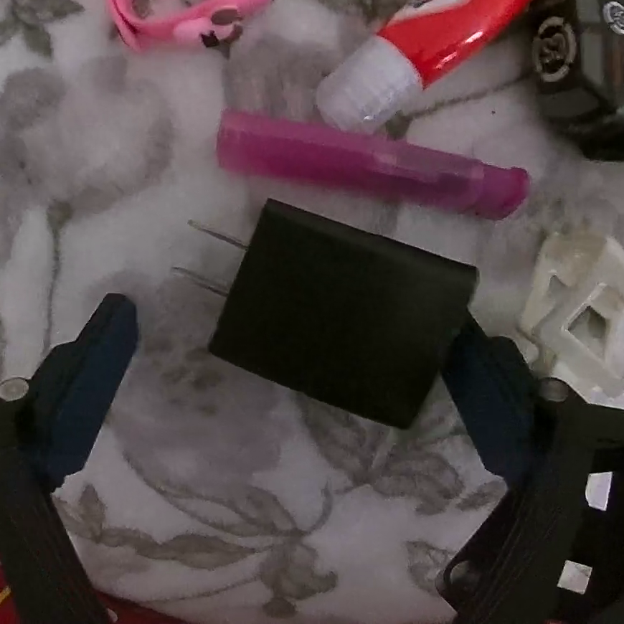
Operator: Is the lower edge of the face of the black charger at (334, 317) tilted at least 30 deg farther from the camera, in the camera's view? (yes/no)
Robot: no
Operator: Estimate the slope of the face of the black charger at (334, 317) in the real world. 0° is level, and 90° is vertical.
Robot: 5 deg
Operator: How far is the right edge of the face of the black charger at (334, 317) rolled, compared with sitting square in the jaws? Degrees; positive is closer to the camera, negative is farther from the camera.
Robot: 5
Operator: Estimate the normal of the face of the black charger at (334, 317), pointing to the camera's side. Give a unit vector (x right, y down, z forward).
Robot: [0.01, 0.24, -0.97]
